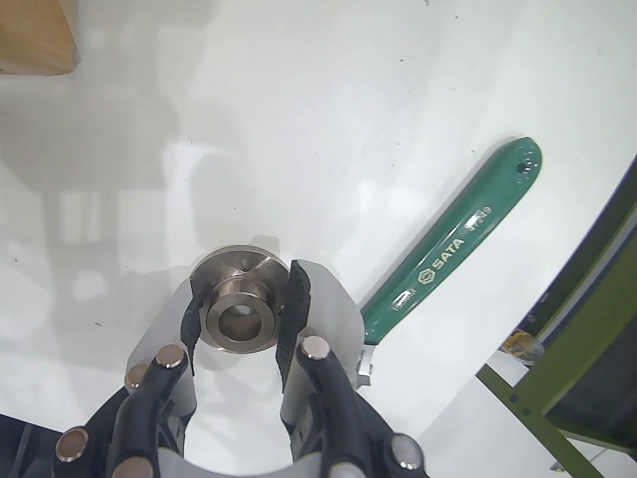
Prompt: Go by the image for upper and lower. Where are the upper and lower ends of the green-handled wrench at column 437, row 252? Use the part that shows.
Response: column 534, row 140 and column 357, row 337

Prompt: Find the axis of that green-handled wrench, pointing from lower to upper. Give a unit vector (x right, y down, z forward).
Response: (0.59, -0.80, -0.10)

